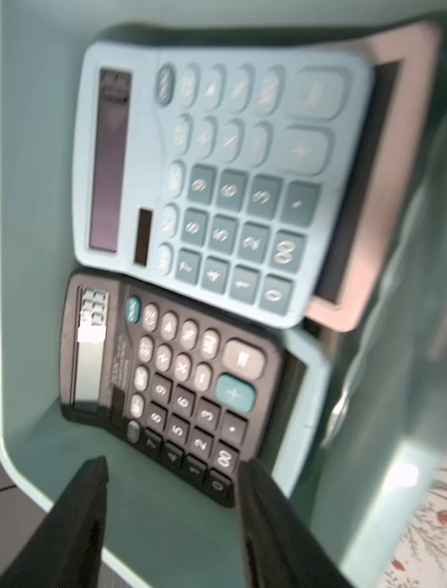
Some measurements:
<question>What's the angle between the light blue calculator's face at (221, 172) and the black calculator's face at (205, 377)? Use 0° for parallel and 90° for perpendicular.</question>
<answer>1°</answer>
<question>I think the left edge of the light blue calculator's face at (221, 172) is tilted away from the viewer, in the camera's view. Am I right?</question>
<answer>yep</answer>
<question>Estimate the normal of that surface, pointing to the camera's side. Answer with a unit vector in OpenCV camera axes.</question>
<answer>(-0.35, 0.22, -0.91)</answer>
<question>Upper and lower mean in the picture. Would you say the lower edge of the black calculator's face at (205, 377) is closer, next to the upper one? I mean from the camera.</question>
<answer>nope</answer>
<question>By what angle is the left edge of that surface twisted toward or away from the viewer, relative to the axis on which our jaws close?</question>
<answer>29° away from the viewer</answer>
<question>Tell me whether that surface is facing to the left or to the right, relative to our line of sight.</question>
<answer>to the left</answer>
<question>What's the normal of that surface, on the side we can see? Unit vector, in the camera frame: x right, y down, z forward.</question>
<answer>(-0.36, 0.24, -0.90)</answer>
